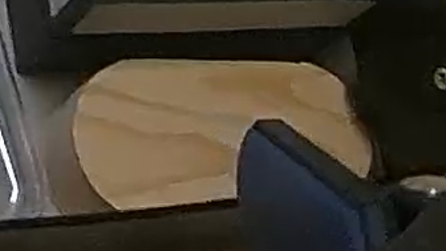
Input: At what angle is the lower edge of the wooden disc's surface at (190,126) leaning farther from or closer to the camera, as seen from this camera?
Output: closer by 20 deg
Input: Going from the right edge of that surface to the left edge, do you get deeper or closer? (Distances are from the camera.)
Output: closer
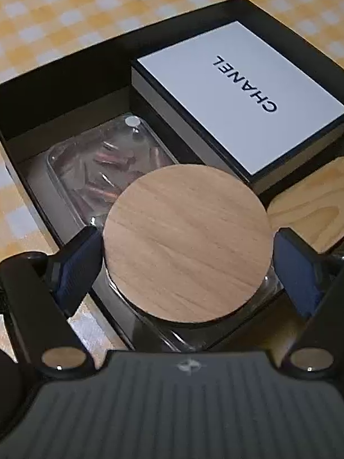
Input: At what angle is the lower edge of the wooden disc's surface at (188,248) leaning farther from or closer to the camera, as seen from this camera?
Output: closer by 16 deg
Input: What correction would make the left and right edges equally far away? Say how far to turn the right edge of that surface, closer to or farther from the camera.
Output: turn it farther from the camera by 3 deg
